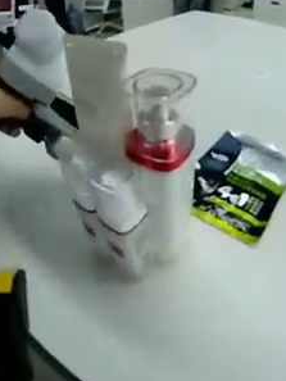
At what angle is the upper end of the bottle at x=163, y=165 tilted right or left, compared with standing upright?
3° left
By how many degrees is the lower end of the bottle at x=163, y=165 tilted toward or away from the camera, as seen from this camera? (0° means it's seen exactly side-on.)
40° away from the camera
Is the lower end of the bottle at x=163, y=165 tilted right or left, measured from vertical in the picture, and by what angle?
6° right
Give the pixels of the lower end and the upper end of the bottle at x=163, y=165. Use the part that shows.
x=173, y=260 and x=153, y=69
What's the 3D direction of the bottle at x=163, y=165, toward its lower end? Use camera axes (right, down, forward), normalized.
[0.13, 0.76, 0.64]
